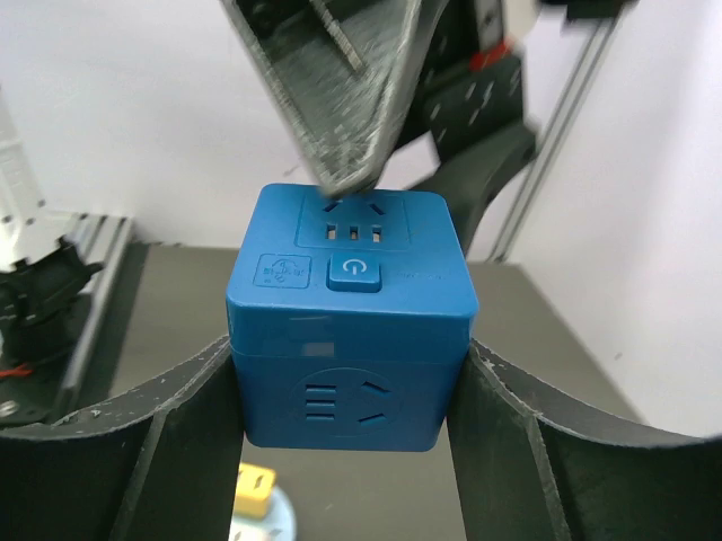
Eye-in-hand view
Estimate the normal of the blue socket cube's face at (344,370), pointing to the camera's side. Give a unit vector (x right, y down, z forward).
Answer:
x=0.01, y=0.56, z=-0.83
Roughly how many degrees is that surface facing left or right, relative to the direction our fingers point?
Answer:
0 deg
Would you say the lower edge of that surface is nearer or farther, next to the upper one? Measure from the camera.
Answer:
Farther
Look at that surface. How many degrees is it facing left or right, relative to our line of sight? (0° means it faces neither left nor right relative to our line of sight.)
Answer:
2 deg left
